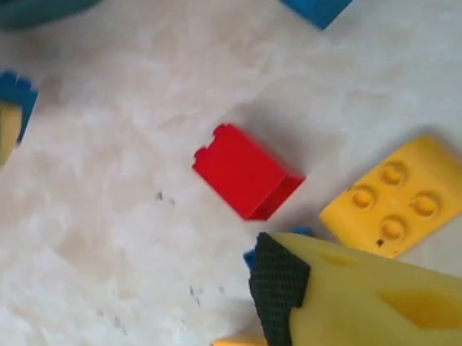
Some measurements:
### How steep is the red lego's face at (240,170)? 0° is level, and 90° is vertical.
1°

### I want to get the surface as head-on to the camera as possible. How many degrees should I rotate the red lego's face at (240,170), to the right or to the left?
Turn it 22° to the right

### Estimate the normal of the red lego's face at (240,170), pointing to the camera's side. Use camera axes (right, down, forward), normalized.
[-0.39, -0.06, -0.92]

